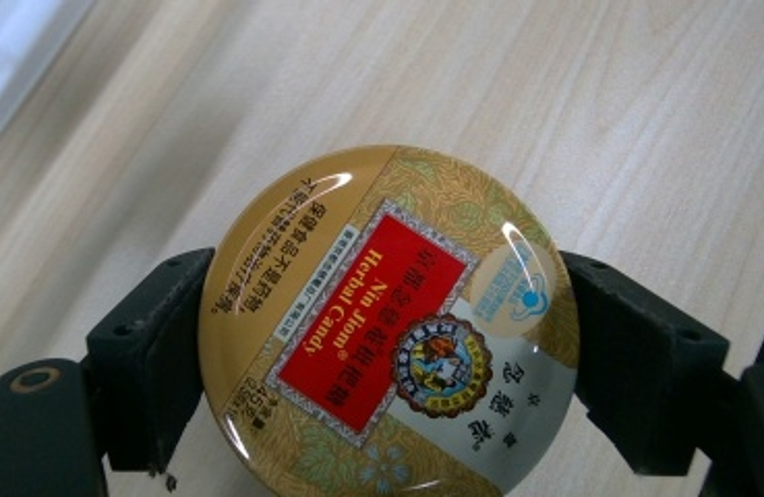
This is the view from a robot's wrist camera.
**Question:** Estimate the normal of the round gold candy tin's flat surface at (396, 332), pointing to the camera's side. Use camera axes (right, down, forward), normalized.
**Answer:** [0.11, -0.10, -0.99]

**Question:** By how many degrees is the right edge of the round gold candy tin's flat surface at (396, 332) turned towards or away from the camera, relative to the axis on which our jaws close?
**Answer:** 1 degree away from the camera

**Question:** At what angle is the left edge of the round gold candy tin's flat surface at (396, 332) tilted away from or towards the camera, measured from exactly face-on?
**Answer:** 8 degrees towards the camera

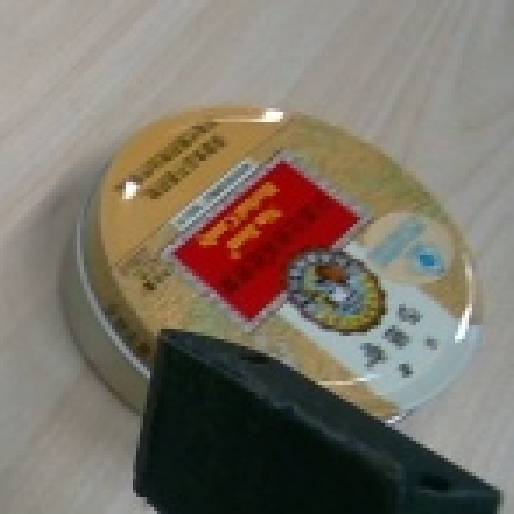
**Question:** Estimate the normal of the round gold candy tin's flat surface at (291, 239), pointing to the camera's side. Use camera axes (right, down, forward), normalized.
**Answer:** [0.47, -0.51, -0.72]

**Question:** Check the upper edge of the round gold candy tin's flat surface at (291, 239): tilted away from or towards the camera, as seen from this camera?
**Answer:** Away from the camera

